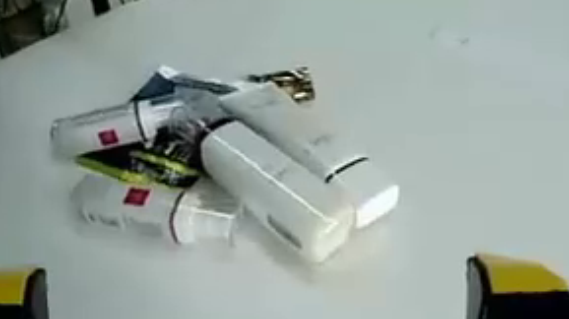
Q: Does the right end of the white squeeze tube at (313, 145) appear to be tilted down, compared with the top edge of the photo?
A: Yes.
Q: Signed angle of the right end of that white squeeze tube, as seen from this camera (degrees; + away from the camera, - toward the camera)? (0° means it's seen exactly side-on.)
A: -44
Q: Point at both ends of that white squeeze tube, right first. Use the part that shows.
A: (395, 206) and (232, 83)
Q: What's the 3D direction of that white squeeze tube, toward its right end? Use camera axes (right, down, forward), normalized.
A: (0.55, 0.48, -0.68)
